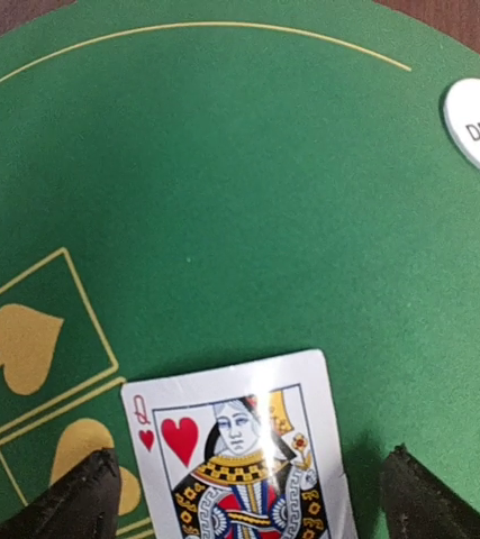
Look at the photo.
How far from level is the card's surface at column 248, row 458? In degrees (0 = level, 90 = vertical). 2 degrees.
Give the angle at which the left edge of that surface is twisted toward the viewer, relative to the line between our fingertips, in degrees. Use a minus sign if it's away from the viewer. 3
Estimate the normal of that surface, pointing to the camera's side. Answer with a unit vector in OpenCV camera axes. (0.01, -0.22, -0.98)
